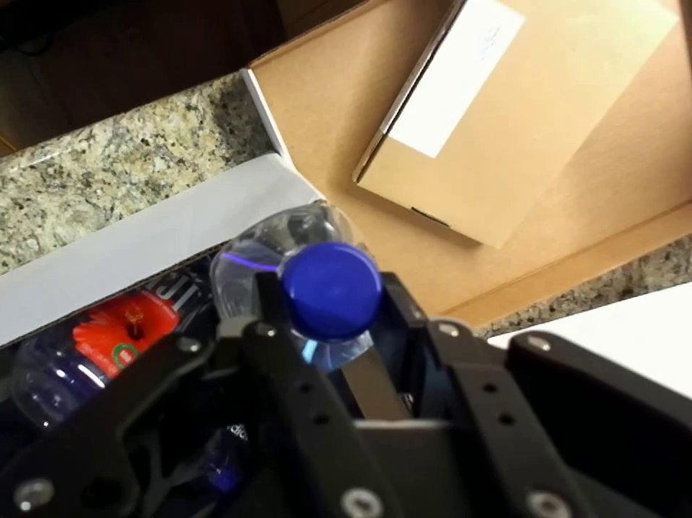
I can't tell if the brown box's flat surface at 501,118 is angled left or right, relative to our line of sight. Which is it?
Right
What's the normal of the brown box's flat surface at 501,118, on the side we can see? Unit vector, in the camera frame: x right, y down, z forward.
x=0.16, y=0.46, z=-0.87
